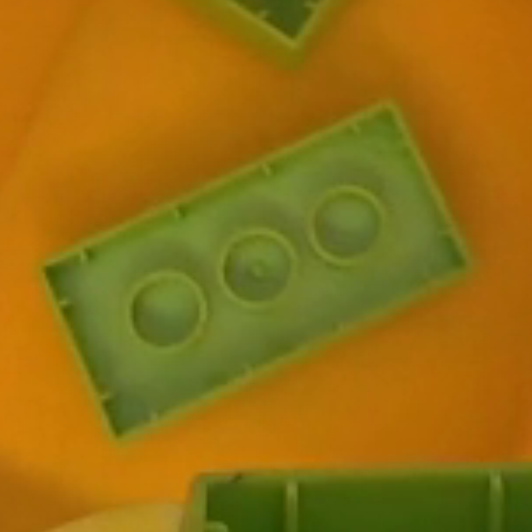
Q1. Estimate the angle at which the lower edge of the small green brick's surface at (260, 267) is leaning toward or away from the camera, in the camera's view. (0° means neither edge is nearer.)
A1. 5° toward

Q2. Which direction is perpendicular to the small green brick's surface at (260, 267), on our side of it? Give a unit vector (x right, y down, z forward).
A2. (-0.01, -0.09, -1.00)

